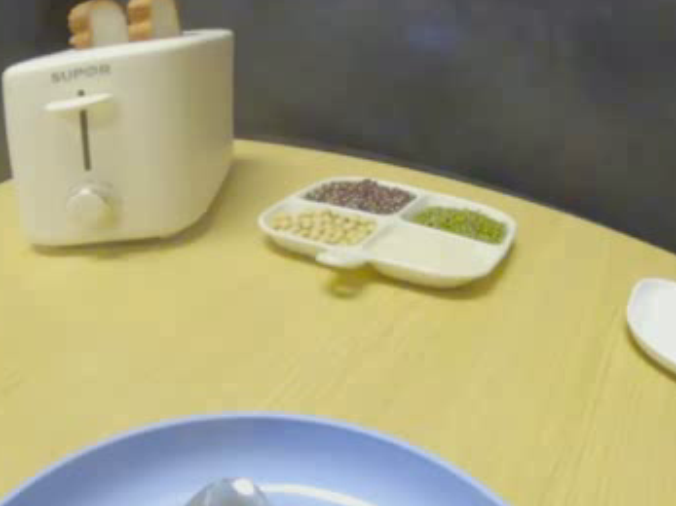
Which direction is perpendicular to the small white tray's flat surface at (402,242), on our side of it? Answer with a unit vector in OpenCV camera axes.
x=0.09, y=-0.87, z=-0.48
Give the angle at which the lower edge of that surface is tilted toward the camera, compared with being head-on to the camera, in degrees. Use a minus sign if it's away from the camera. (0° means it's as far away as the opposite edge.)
63
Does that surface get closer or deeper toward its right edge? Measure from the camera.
deeper
